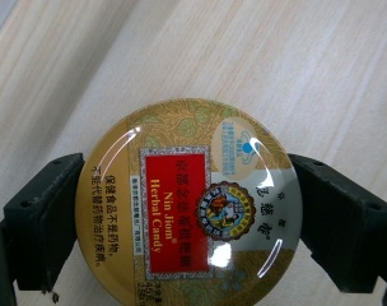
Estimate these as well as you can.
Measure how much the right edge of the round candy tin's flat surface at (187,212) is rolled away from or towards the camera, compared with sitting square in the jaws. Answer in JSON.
{"direction": "towards", "degrees": 1}
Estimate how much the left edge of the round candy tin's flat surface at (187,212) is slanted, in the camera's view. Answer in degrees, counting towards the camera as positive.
5
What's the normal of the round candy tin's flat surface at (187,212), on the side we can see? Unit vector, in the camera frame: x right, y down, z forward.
x=0.11, y=-0.05, z=-0.99
